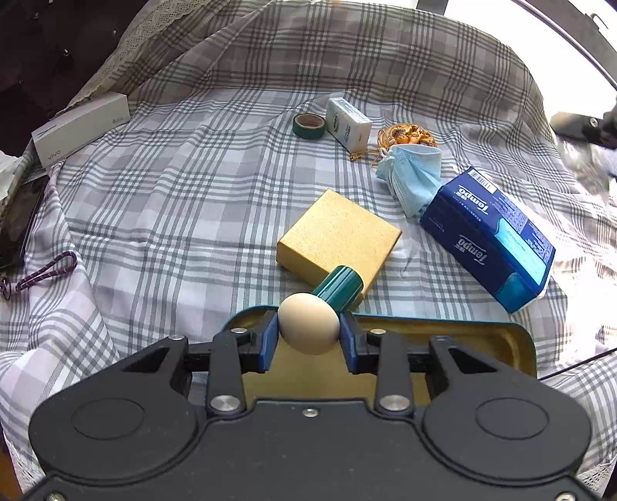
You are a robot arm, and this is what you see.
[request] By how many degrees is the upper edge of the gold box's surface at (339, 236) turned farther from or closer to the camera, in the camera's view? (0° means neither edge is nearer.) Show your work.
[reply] Normal (right, down, forward): (0.11, -0.54, -0.84)
Result: farther by 36 degrees
